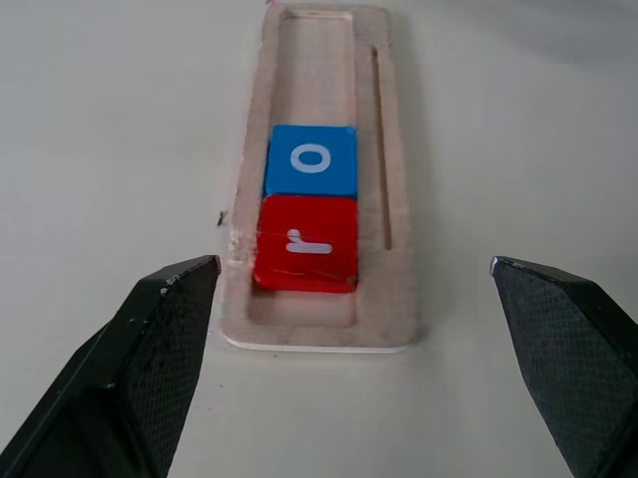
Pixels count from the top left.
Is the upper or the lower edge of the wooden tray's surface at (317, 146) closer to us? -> the lower edge
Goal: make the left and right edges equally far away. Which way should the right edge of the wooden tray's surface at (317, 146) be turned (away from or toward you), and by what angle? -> turn it 1° toward me
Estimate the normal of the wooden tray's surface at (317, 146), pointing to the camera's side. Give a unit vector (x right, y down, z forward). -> [0.02, -0.47, -0.88]
